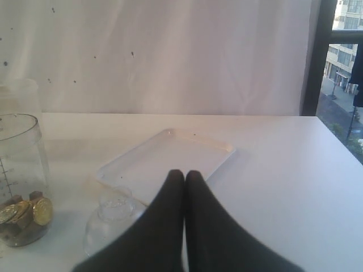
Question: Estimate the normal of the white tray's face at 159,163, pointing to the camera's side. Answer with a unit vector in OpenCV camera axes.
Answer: [-0.02, -0.90, -0.44]

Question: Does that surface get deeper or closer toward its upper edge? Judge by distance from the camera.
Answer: Deeper

